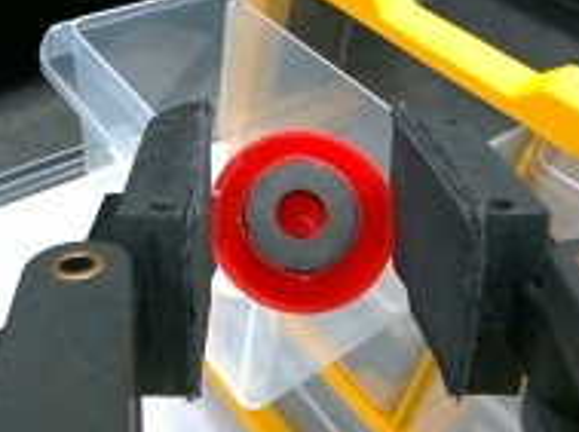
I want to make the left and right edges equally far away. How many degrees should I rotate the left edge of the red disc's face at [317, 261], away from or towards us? Turn it 6 degrees away from us.
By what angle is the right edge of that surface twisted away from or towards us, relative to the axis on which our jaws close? 1 degree towards.
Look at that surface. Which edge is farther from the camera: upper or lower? Lower.
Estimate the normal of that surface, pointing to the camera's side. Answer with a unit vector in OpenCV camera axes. (0.06, 0.16, -0.98)
